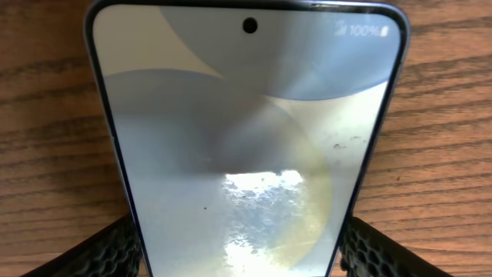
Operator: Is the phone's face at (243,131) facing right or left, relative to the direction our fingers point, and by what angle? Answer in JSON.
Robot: {"direction": "right", "degrees": 2}
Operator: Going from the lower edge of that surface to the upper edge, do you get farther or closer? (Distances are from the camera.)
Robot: Closer.
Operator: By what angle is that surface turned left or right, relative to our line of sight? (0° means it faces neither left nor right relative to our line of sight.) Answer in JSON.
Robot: {"direction": "right", "degrees": 1}
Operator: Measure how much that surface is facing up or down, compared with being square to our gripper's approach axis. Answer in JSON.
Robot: {"direction": "down", "degrees": 3}
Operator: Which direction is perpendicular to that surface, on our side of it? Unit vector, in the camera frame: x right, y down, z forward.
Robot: [0.03, 0.48, -0.88]
